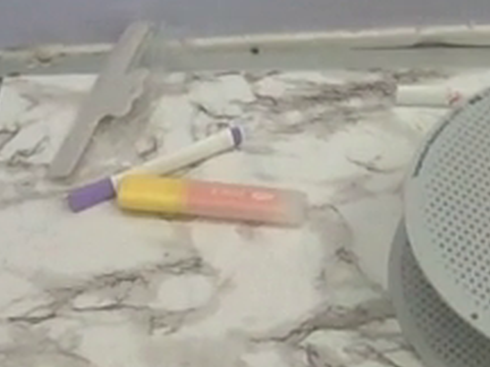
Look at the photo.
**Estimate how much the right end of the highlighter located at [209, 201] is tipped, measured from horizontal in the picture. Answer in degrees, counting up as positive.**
-5

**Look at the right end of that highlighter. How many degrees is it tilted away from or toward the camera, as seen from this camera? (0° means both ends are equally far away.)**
toward by 4 degrees

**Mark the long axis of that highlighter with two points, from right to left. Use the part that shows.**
[306, 209] and [116, 193]

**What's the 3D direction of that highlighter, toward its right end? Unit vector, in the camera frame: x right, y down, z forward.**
[0.99, 0.10, -0.04]

